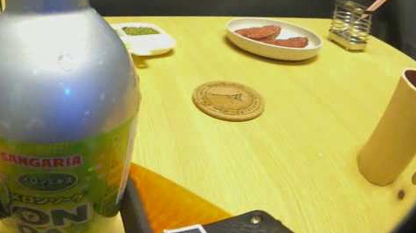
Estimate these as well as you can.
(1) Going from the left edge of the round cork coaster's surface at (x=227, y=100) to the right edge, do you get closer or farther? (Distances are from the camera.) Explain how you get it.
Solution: Normal (right, down, forward): x=0.18, y=-0.78, z=-0.59
Result: Farther.
